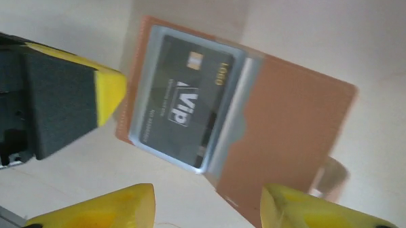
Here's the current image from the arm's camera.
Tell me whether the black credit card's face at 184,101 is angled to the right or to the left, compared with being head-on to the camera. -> To the left.
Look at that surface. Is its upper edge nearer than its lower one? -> Yep.
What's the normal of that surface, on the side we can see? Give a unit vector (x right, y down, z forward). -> (-0.27, 0.24, -0.93)
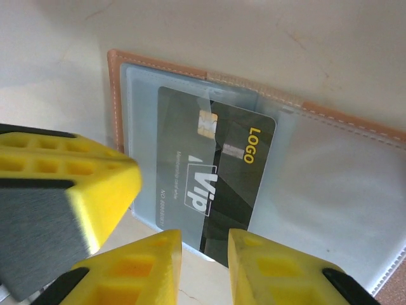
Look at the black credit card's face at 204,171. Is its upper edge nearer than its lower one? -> Yep.
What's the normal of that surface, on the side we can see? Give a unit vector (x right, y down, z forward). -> (-0.55, 0.35, -0.76)
